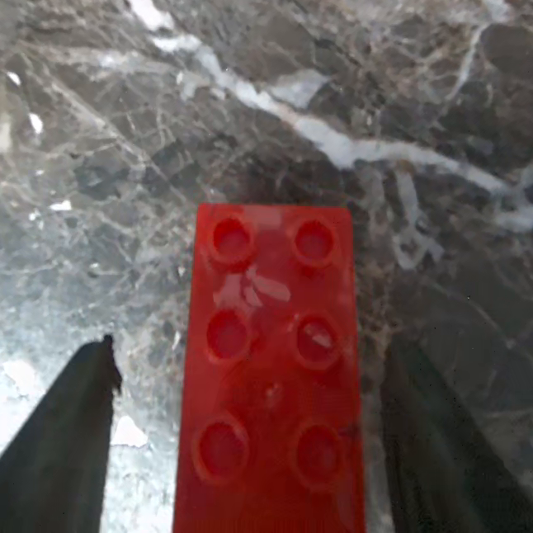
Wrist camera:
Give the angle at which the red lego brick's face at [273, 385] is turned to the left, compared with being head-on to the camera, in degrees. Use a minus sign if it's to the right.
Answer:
-2
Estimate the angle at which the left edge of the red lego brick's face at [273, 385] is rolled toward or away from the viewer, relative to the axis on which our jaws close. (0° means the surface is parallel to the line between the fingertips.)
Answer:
1° away from the viewer
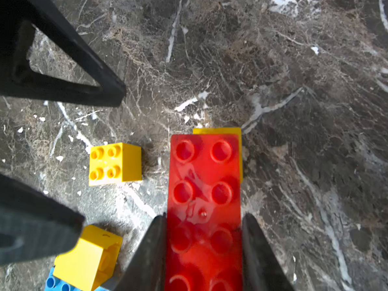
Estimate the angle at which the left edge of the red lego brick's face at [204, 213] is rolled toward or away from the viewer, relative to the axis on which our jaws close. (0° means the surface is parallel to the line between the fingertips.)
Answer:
5° away from the viewer
